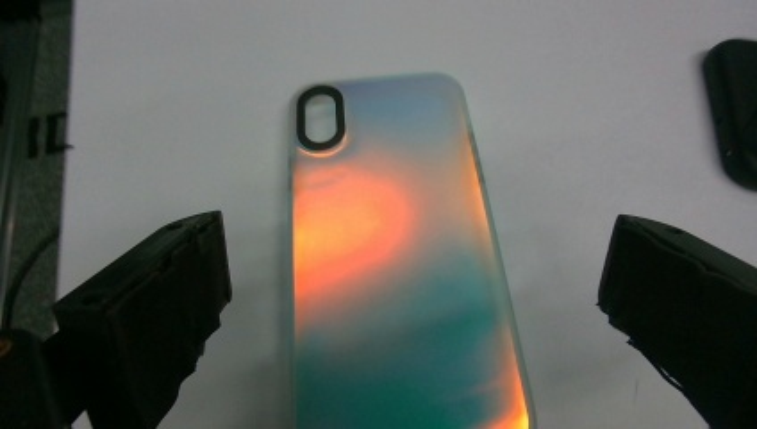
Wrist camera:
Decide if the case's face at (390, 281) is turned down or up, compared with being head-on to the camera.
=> Up
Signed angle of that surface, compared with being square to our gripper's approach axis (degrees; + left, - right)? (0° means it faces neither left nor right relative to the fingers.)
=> 0
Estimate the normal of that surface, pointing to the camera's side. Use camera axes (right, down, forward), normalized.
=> [0.00, -0.39, -0.92]
